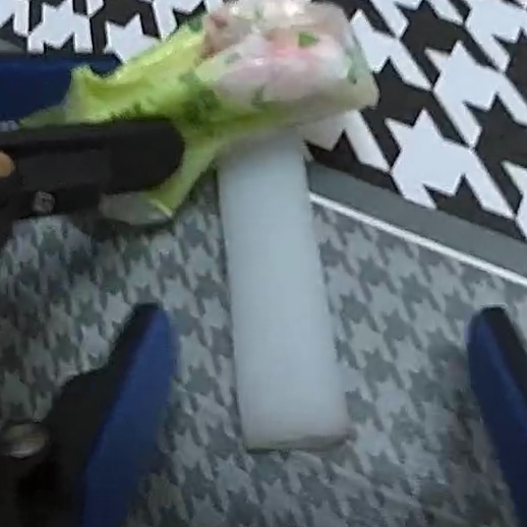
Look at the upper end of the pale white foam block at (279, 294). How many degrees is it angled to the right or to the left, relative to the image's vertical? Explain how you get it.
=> Ends: upper (256, 139); lower (304, 449)
Result: To the left by 9 deg
